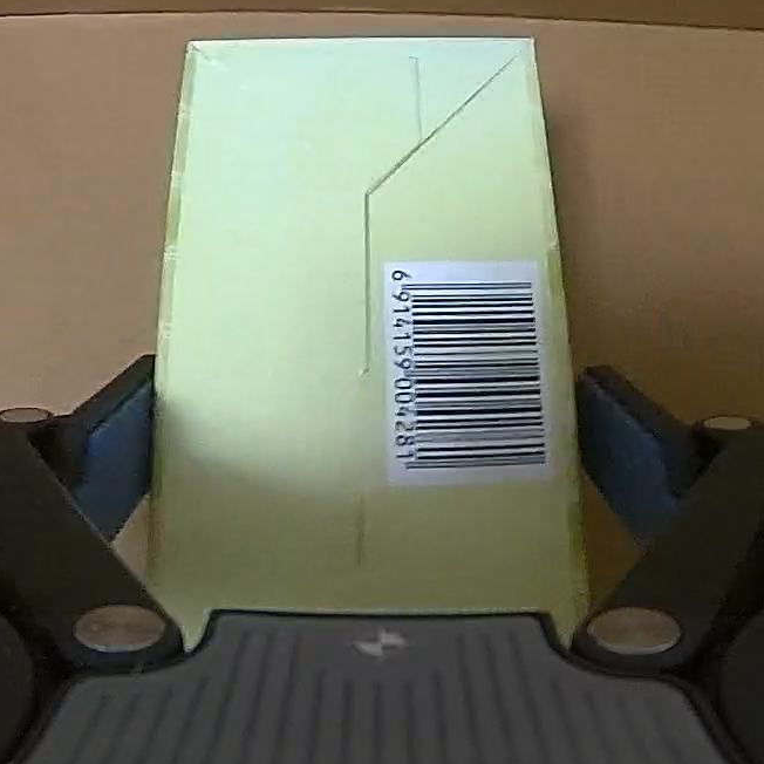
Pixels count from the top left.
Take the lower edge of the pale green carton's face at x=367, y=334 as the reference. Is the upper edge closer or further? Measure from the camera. further
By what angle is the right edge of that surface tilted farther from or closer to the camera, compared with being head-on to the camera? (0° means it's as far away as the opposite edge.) 1° closer
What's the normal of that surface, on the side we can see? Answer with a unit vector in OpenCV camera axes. x=0.00, y=-0.21, z=-0.98
